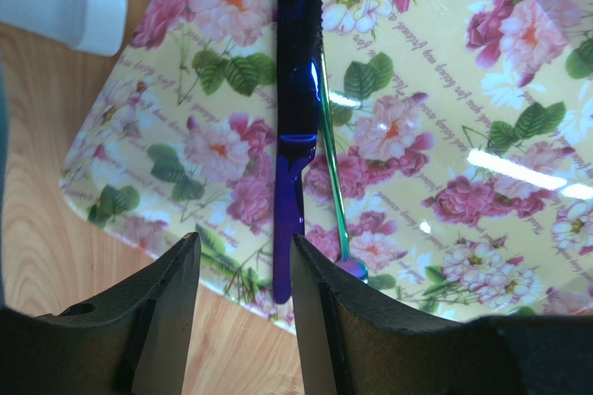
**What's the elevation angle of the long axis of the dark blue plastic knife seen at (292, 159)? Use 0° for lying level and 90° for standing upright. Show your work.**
Ends: upper (306, 0); lower (278, 303)
Axis, lower to upper (right, down, forward): (0.09, -0.85, -0.52)
Up: (0.09, 0.53, -0.84)
Result: 0 degrees.

